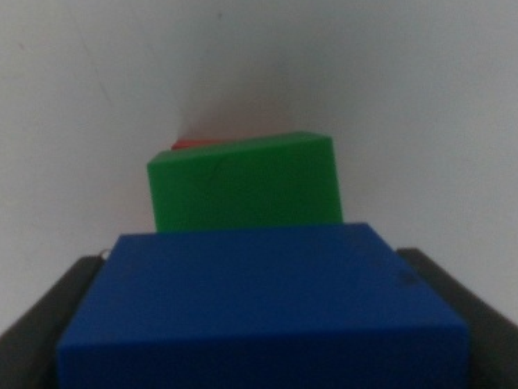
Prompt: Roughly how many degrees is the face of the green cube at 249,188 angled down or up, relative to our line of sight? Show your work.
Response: Normal (right, down, forward): x=0.10, y=0.11, z=-0.99
Result: Down by 6°.

